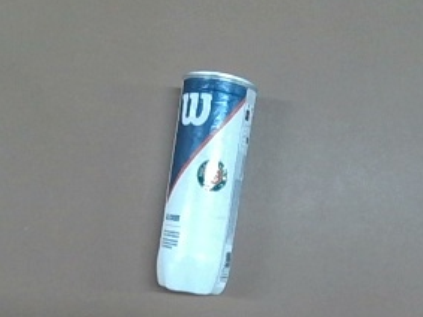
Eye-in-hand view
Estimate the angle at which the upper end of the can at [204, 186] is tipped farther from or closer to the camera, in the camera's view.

4 deg farther.

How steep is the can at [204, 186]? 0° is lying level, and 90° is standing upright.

1 deg.

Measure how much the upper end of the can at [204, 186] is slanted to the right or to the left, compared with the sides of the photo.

8 deg right.

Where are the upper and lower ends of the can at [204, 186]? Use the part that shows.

[219, 72] and [190, 293]

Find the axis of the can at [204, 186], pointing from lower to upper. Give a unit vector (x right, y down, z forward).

(0.14, -0.98, 0.11)

